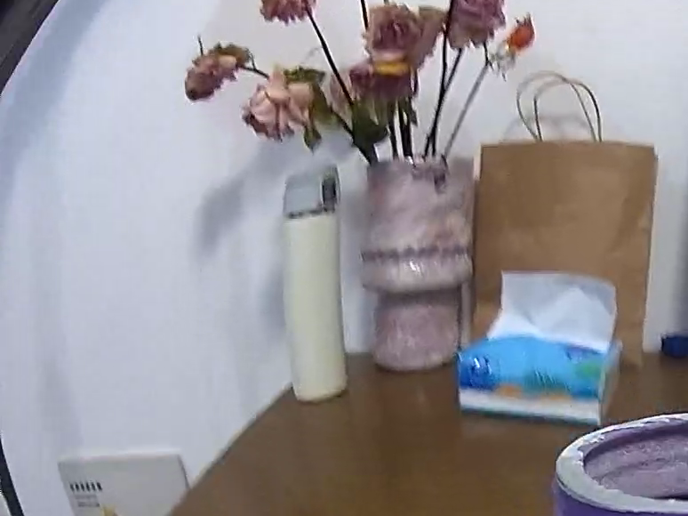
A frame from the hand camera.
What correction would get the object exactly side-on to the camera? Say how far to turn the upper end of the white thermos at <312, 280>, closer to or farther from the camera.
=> turn it 8 deg farther from the camera
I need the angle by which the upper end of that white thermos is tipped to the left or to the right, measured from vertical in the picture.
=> 3 deg to the left
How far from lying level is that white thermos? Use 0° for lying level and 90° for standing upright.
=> 89 deg
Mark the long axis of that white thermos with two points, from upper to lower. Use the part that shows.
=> <313, 161> and <324, 400>
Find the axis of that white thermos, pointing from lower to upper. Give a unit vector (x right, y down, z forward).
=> (-0.09, -0.99, -0.10)
